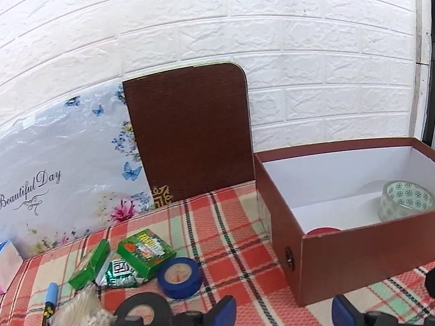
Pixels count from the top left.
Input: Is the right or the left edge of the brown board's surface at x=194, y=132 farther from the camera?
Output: The right edge.
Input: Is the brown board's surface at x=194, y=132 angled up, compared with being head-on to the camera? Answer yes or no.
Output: No.
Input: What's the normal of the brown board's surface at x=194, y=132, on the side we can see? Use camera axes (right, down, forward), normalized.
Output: [0.22, 0.28, -0.93]
